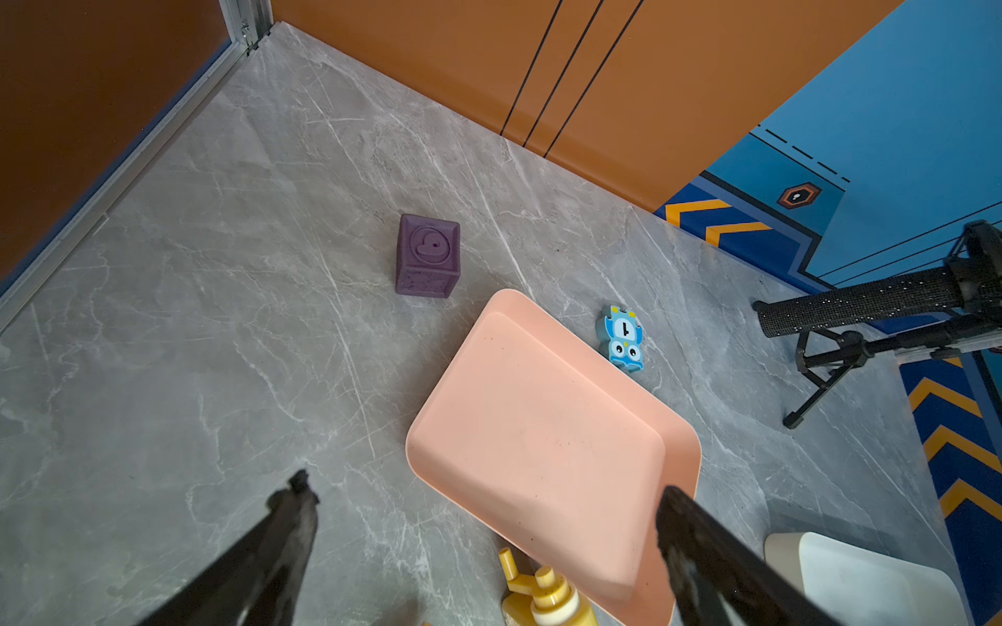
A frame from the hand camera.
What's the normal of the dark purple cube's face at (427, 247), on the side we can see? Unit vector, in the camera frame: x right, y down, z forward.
(0.32, -0.28, -0.90)
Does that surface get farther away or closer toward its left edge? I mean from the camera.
Closer.
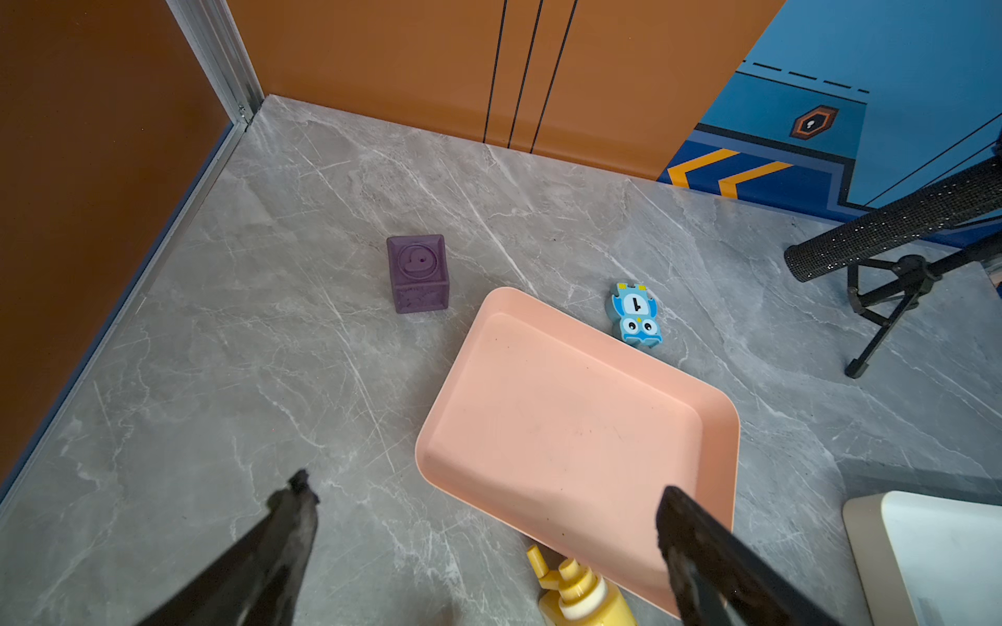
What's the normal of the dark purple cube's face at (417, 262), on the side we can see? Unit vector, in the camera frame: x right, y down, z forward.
(0.14, -0.34, -0.93)
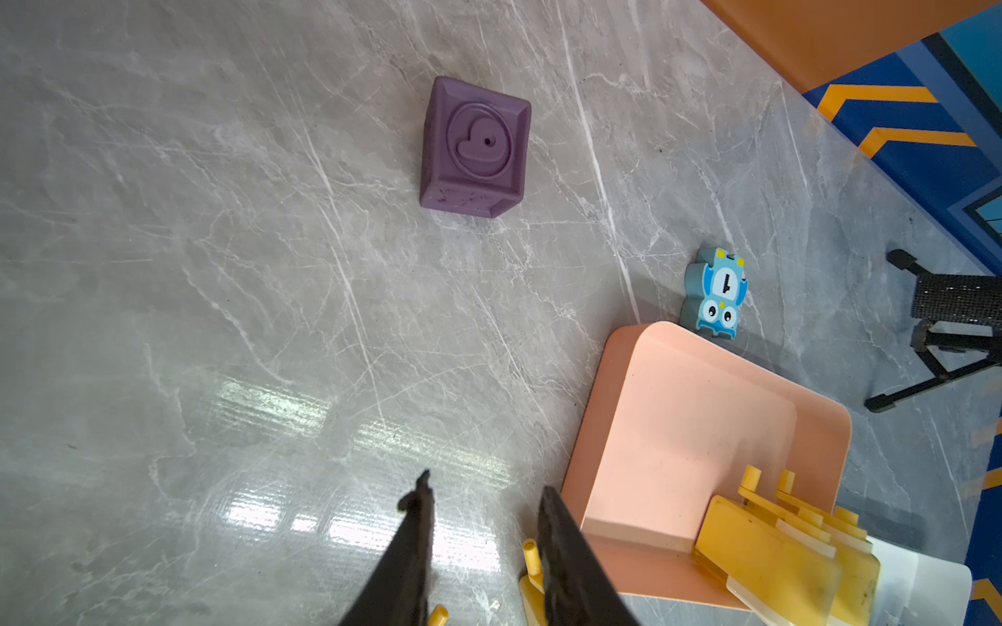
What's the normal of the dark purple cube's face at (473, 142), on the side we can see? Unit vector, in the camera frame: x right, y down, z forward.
(0.32, 0.08, -0.94)
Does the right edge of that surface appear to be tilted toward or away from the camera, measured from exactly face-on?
Away.
